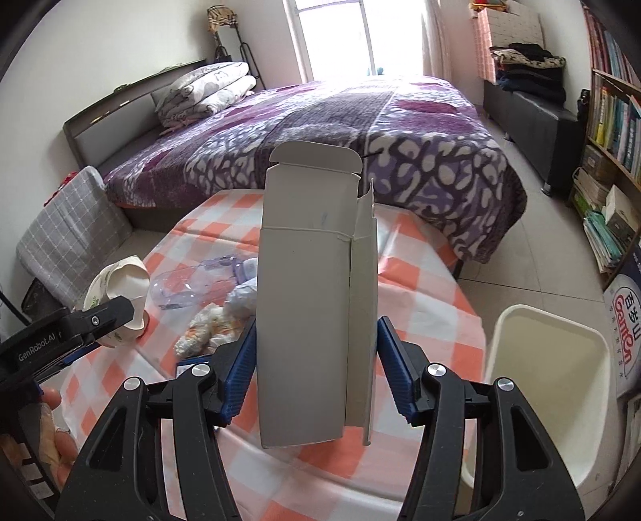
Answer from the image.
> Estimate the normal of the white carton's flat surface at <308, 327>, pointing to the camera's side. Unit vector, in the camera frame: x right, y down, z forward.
[0.29, -0.20, -0.94]
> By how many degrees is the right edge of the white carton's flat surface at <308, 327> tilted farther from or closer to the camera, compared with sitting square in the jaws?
17° farther.
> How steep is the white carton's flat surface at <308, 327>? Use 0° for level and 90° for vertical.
41°.
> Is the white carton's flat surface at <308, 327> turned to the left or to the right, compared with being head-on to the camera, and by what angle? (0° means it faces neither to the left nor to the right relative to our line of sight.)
14° right.
